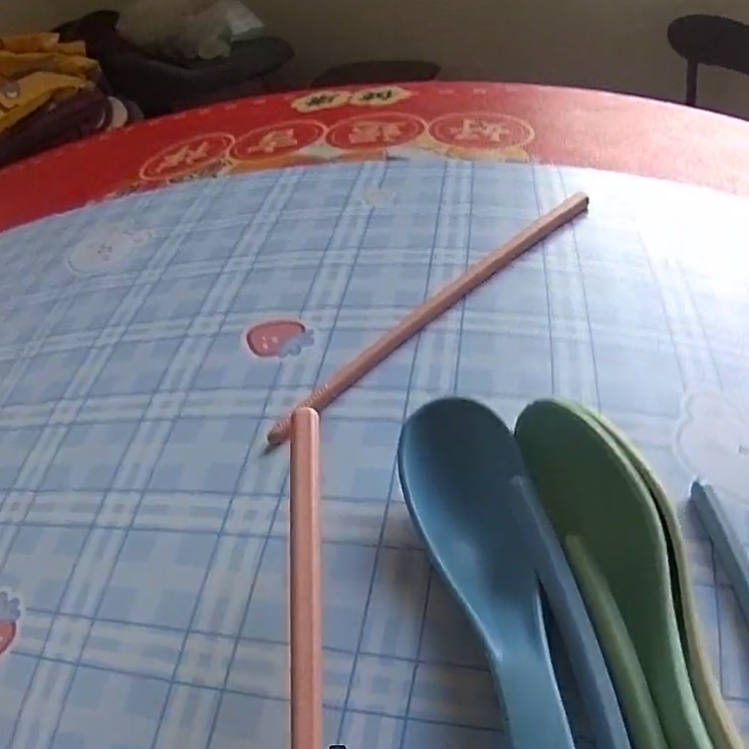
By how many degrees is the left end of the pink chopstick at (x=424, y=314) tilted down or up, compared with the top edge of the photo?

down by 38°

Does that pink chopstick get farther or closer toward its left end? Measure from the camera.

closer

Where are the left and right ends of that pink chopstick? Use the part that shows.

(x=266, y=445) and (x=588, y=197)

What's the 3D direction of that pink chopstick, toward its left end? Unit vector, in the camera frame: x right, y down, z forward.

(-0.66, 0.57, -0.49)

